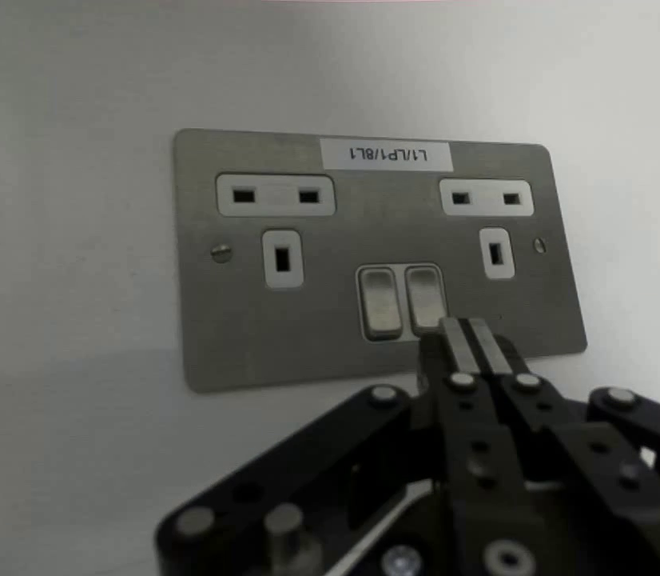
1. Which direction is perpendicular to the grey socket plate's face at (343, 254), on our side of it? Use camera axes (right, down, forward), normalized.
[0.24, -0.24, -0.94]
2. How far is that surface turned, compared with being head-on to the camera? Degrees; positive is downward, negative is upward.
-18
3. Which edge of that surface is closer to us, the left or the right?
The left edge.
